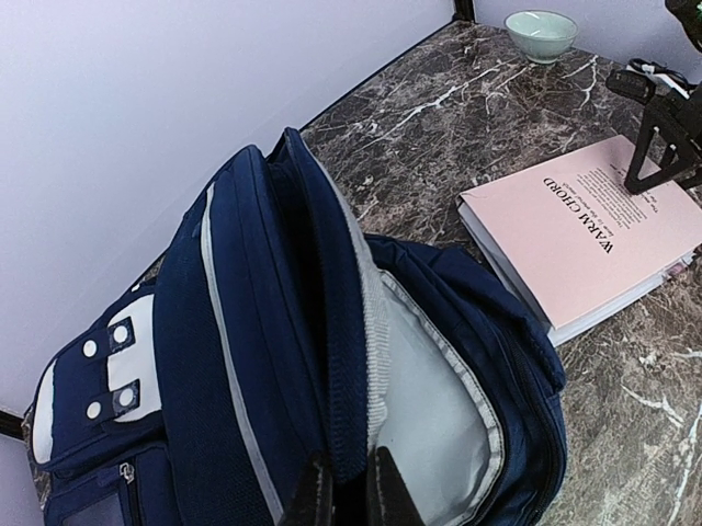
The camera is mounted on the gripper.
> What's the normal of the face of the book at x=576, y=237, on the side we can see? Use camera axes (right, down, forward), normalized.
(-0.28, -0.60, -0.75)
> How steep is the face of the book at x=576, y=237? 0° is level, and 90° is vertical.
5 degrees
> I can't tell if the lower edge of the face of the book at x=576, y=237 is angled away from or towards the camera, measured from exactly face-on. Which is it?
towards
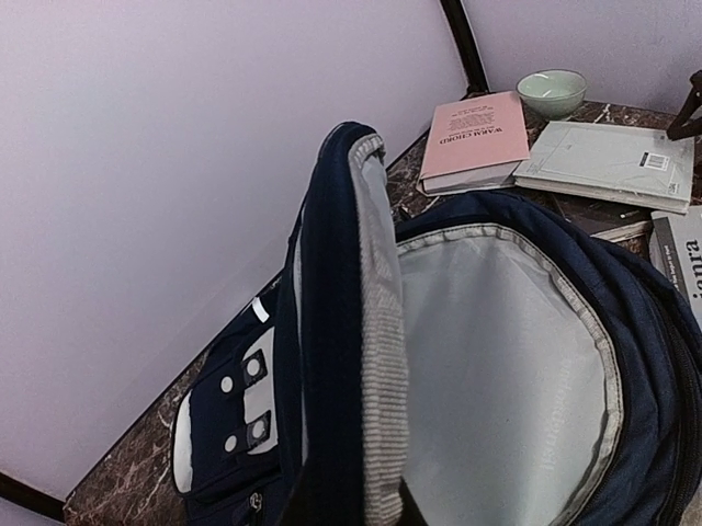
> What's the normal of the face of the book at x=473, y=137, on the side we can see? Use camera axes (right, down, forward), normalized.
(-0.45, -0.64, -0.62)
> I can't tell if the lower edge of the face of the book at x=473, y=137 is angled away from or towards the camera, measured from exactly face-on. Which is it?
towards
